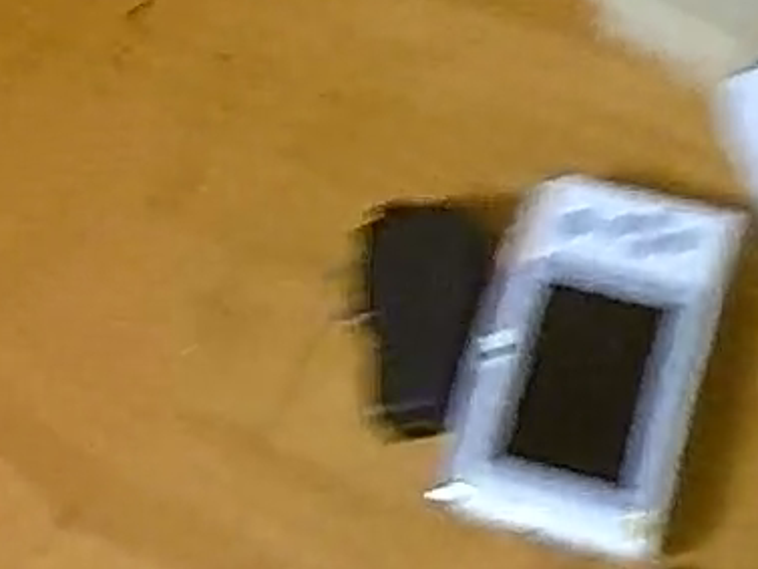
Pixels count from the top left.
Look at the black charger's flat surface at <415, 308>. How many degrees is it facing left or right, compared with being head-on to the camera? 18 degrees left
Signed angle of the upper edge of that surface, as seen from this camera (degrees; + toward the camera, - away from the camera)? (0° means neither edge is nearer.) -22
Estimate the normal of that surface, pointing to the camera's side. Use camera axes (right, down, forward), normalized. [-0.31, -0.37, -0.87]
